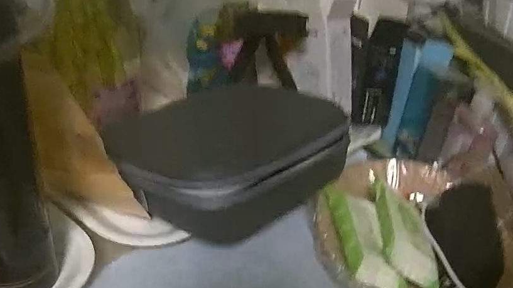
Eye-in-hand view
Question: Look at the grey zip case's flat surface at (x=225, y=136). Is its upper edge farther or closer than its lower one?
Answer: farther

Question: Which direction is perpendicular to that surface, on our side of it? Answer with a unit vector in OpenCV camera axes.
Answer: x=0.03, y=-0.87, z=-0.50

